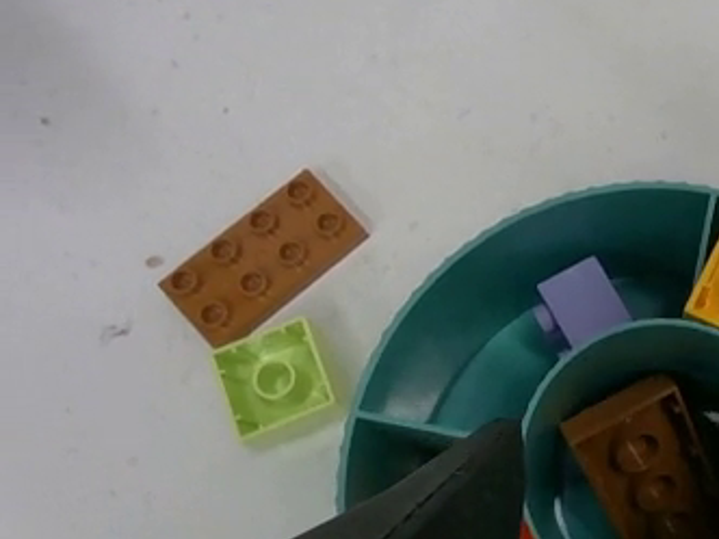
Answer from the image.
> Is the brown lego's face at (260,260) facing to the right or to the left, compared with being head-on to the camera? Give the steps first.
Normal (right, down, forward): (-0.26, -0.32, -0.91)
Result: Left.
